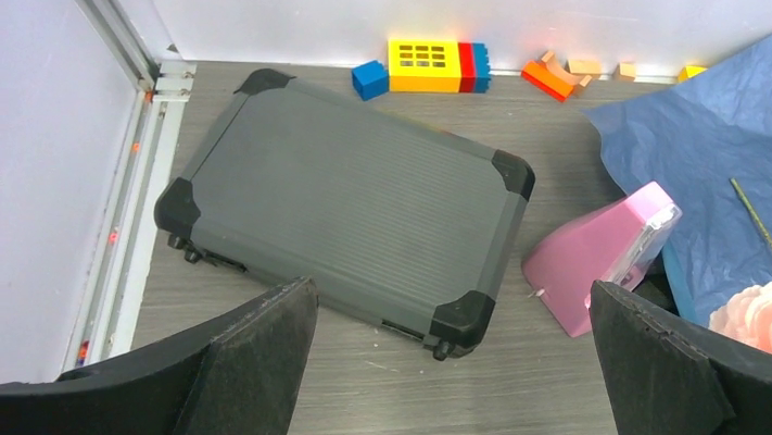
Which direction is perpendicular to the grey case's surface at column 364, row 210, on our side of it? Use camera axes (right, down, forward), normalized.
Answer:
(-0.04, -0.42, -0.91)
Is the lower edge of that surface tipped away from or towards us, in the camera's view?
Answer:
towards us
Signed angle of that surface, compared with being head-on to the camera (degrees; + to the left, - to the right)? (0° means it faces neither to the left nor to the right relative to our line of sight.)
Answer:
5
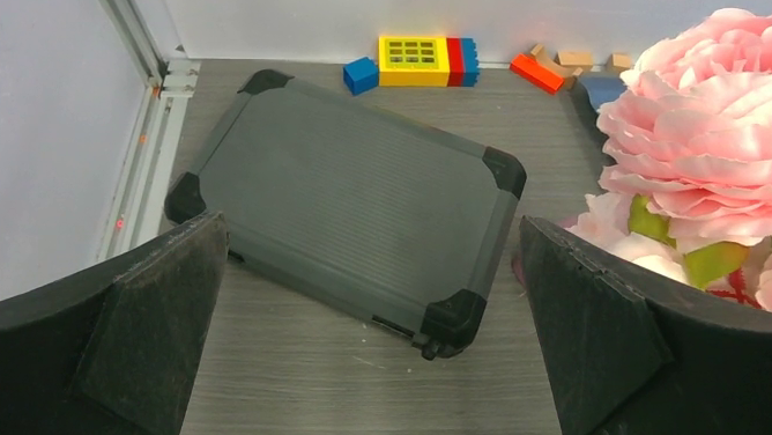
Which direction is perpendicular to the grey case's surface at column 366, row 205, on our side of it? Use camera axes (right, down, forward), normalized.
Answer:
(0.03, -0.40, -0.92)
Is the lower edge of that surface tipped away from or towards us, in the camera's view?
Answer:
towards us
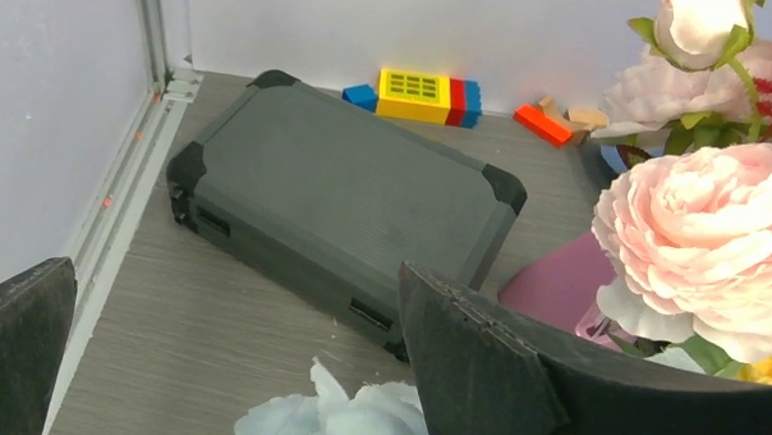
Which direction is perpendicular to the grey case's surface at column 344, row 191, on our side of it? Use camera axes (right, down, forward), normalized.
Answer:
(0.18, -0.58, -0.79)
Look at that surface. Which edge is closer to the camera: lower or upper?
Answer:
the lower edge
